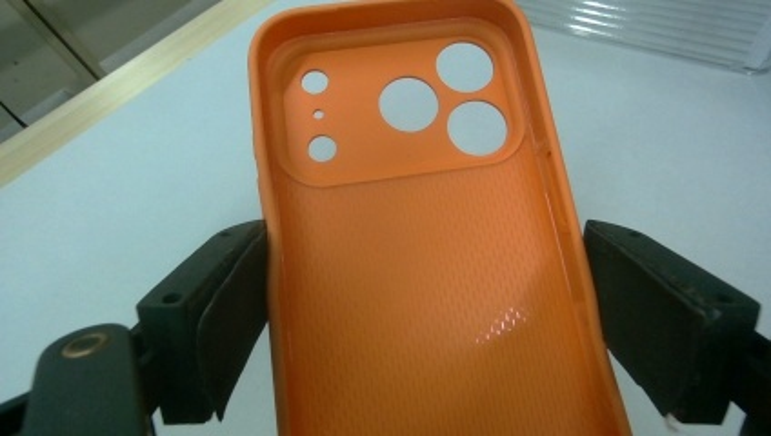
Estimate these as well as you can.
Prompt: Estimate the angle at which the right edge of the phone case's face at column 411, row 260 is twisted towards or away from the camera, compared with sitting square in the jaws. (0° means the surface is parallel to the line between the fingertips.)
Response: 1° away

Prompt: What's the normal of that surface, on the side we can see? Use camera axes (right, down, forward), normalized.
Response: x=0.01, y=-0.20, z=-0.98

